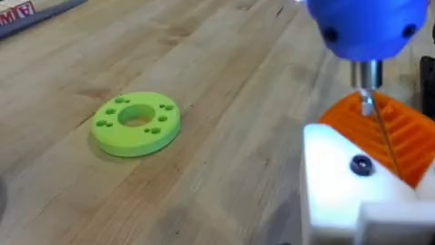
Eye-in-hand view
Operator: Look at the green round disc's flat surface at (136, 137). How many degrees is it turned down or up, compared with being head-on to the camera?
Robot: 45 degrees up
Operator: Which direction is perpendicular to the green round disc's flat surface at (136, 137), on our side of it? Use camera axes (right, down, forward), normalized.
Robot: (-0.02, -0.72, -0.69)
